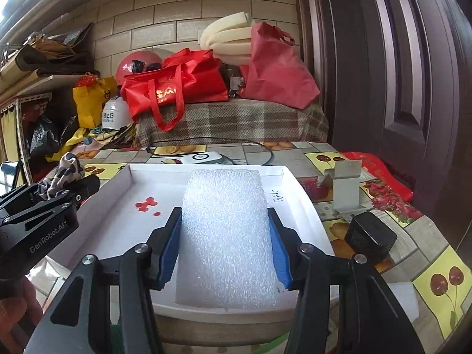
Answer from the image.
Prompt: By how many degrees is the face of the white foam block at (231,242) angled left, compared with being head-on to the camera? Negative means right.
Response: 0

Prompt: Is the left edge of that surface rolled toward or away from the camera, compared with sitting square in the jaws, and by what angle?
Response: away from the camera by 2 degrees

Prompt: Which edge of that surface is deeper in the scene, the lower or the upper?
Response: the upper edge

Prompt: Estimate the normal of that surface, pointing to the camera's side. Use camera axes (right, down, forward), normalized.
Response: x=0.01, y=-0.61, z=-0.80

